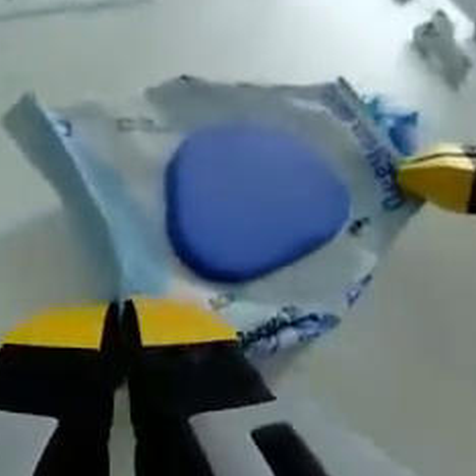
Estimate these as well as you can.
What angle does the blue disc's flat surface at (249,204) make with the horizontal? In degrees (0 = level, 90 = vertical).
5°.
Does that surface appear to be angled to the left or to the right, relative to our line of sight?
To the right.
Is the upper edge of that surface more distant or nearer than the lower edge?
More distant.
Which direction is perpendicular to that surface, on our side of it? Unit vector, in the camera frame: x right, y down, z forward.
x=0.55, y=-0.38, z=-0.75
